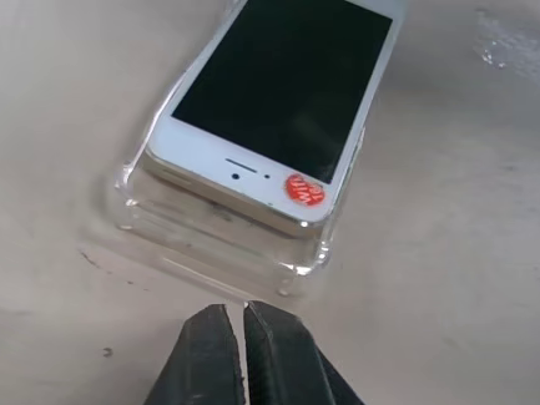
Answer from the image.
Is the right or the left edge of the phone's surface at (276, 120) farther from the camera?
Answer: right
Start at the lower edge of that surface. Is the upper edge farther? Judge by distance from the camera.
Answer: yes
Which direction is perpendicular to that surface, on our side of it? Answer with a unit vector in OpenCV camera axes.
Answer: x=0.26, y=-0.59, z=-0.77
